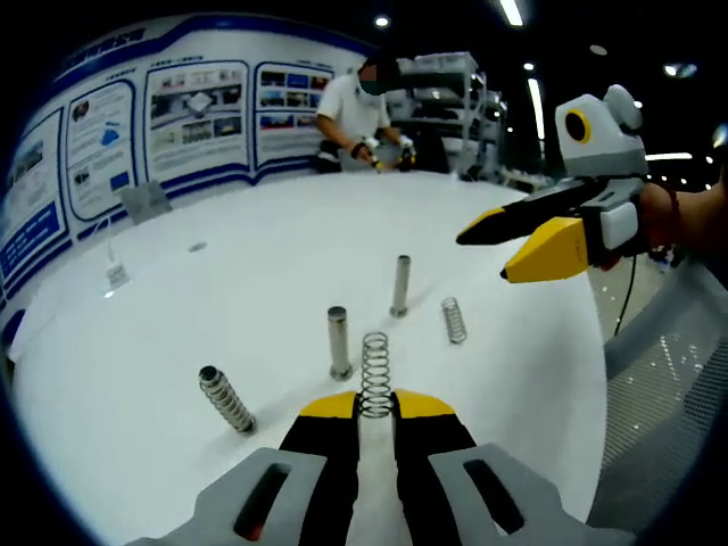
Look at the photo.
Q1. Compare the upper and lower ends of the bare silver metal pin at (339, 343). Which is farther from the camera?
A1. Lower

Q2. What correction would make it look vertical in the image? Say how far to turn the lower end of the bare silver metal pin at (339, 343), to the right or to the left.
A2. Turn it 5° left

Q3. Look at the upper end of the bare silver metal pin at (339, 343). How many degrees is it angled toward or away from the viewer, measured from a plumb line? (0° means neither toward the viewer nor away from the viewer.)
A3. 0°

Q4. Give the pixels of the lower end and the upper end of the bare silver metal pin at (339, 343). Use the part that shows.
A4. (342, 380) and (336, 306)

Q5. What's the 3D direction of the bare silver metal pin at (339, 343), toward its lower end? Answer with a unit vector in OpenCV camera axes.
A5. x=-0.02, y=0.86, z=0.51

